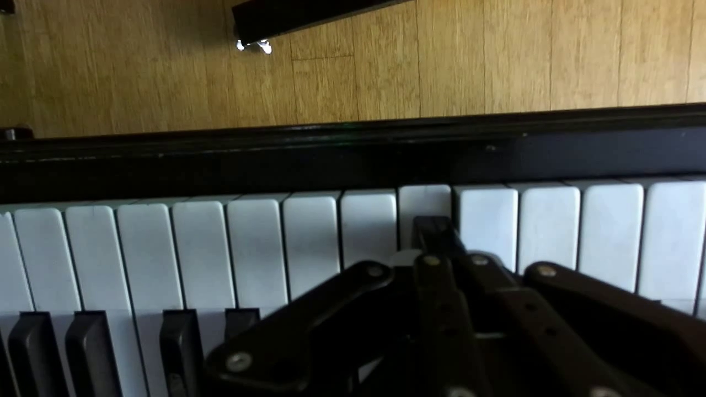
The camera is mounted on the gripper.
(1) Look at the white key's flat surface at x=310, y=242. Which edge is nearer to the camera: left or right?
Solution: Right.
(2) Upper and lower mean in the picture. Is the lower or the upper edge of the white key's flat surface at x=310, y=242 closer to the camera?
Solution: Upper.
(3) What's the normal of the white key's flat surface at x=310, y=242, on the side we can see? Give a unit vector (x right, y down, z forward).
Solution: (-0.08, 0.20, -0.98)
